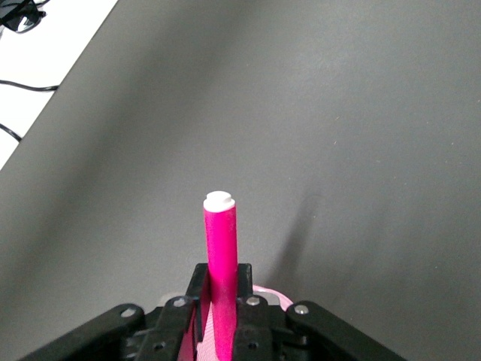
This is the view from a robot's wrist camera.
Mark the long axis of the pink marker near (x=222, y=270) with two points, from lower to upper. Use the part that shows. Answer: (x=227, y=360) and (x=219, y=191)
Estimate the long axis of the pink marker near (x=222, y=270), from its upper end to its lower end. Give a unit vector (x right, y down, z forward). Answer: x=0.03, y=0.97, z=0.22
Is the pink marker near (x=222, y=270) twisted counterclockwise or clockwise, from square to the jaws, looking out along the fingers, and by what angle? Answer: 0 degrees.
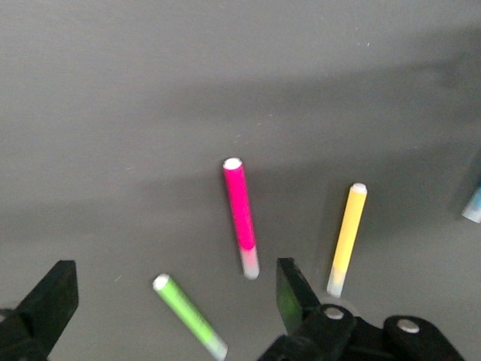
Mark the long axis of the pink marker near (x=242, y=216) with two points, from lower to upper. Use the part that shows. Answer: (x=253, y=279) and (x=231, y=158)
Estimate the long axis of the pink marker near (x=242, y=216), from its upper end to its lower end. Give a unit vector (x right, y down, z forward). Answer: x=0.15, y=0.87, z=0.47
